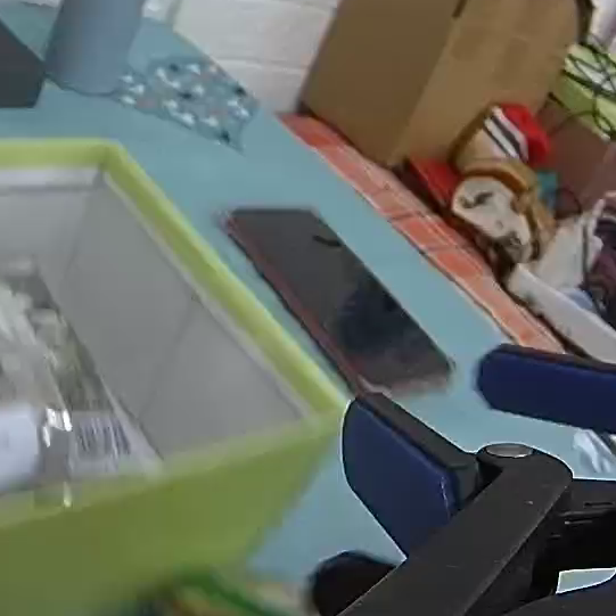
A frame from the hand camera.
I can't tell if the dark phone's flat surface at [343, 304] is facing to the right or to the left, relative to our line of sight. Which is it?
Right.

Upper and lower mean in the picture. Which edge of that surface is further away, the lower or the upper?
Upper.

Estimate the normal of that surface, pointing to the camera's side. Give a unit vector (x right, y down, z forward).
[0.40, -0.74, -0.54]

